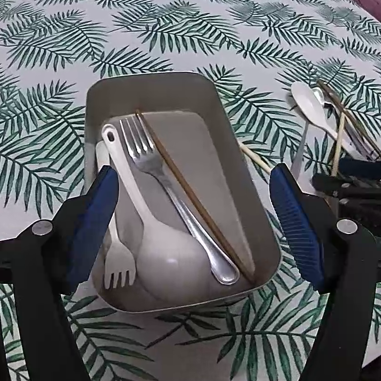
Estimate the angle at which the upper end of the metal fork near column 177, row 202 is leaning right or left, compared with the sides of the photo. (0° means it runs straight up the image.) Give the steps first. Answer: Ends: upper column 122, row 118; lower column 236, row 281
Result: 35 degrees left
